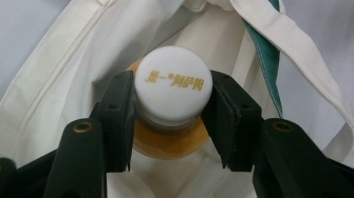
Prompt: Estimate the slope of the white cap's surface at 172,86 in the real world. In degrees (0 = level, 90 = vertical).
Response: 6 degrees.

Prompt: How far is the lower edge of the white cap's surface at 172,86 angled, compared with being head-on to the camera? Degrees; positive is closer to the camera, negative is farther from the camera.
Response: 14

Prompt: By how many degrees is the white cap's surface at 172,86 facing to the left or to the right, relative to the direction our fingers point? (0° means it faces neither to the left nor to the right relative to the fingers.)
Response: 2 degrees left.

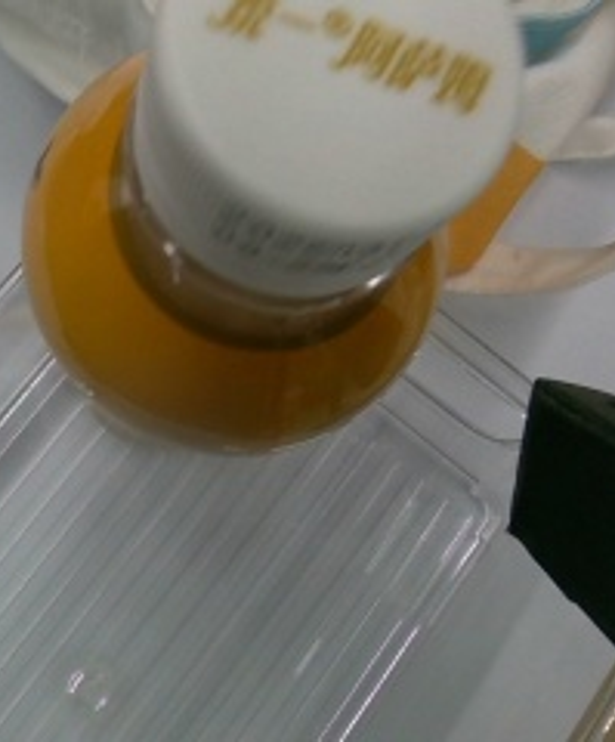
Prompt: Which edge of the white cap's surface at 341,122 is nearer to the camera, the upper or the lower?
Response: Lower.

